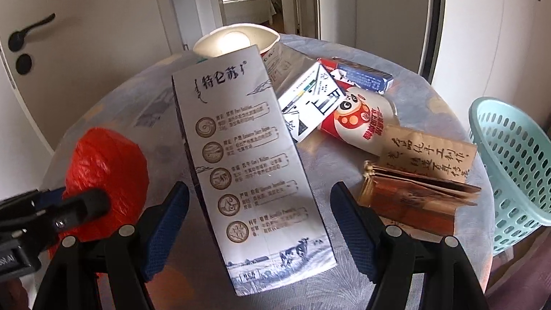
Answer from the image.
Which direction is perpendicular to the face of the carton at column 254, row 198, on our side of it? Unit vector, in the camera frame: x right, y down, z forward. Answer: [-0.03, -0.15, -0.99]
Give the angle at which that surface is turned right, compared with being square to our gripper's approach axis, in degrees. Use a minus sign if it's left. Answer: -6
